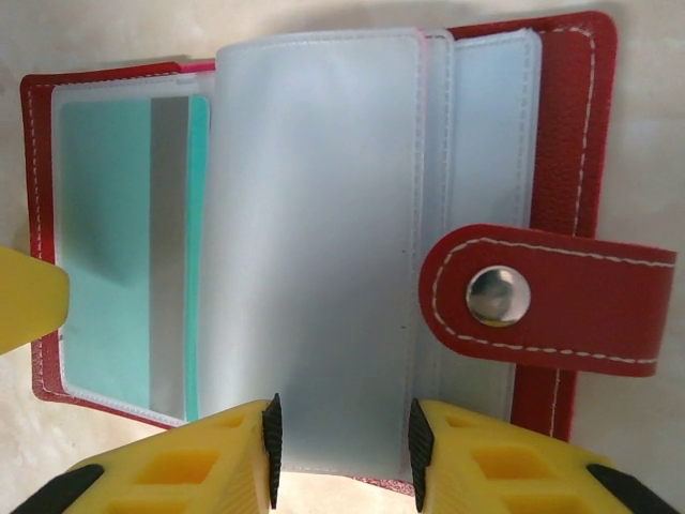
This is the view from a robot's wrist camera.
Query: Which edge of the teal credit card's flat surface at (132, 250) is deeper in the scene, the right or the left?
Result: left
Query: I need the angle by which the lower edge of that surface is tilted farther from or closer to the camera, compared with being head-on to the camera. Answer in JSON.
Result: {"direction": "farther", "degrees": 7}
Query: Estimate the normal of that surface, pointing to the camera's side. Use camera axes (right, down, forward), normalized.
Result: x=-0.37, y=0.09, z=-0.93
